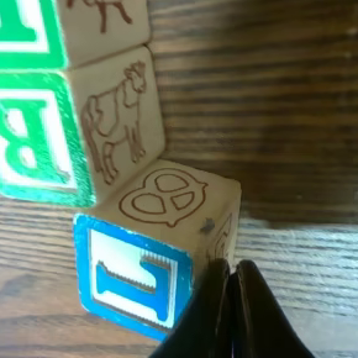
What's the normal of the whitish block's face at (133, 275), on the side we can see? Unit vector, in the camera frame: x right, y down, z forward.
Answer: (-0.46, 0.44, -0.78)
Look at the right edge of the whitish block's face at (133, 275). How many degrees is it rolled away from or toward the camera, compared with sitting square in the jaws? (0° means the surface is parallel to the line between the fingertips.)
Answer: 20 deg toward
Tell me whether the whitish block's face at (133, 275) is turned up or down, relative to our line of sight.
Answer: down
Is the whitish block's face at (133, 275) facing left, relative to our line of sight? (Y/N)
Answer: Y
